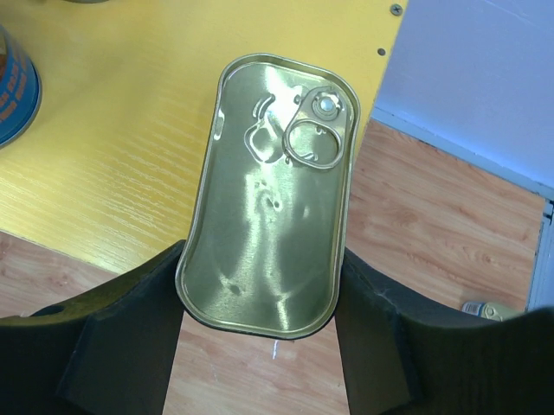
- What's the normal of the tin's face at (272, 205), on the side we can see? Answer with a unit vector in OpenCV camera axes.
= [0.07, -0.24, -0.97]
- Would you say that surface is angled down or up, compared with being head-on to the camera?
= Up
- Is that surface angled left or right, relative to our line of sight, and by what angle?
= 4 degrees right
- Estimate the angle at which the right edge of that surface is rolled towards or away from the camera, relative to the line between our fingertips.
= 4 degrees away from the camera
